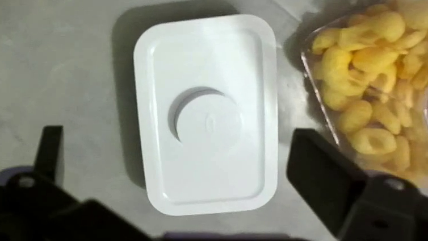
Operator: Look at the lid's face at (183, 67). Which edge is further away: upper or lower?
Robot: The lower edge
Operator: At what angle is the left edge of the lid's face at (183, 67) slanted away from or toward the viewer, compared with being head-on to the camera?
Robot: 8 degrees toward the viewer
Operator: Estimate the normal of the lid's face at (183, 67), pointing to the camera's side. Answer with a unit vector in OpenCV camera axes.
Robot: x=0.19, y=0.31, z=-0.93
